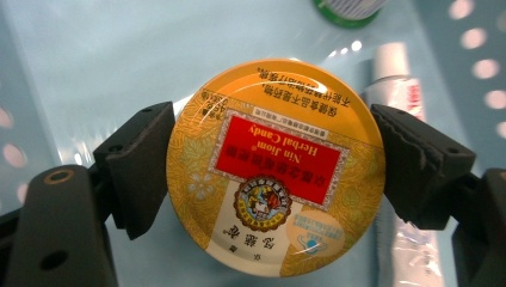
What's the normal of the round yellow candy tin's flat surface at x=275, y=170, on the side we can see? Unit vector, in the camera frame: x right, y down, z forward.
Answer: (-0.01, 0.02, -1.00)
